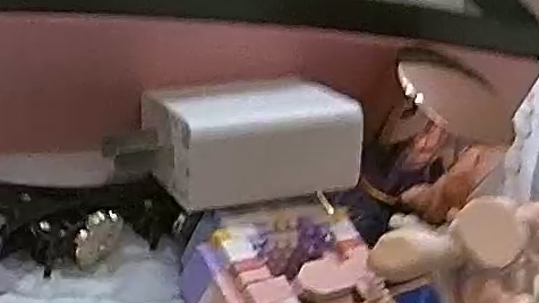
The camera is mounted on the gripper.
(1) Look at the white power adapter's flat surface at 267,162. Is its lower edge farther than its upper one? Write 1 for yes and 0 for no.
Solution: 1
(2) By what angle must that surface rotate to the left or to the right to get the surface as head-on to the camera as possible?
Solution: Turn it left by 30 degrees
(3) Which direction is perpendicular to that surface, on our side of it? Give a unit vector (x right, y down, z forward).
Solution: x=0.47, y=0.31, z=-0.83
